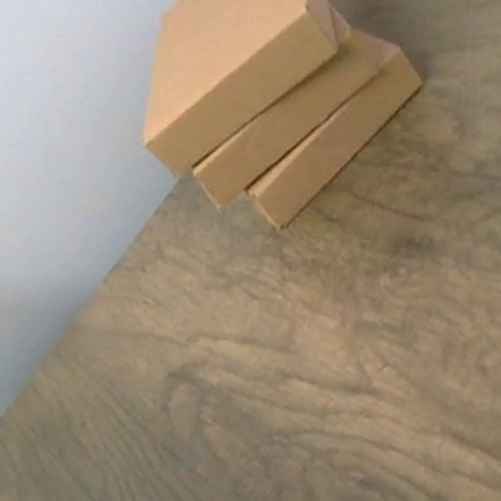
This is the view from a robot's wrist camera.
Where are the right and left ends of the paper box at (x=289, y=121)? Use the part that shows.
(x=378, y=49) and (x=205, y=189)
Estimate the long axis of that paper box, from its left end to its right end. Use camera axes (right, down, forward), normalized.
x=0.78, y=-0.59, z=-0.21
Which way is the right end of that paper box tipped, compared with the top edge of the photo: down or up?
up
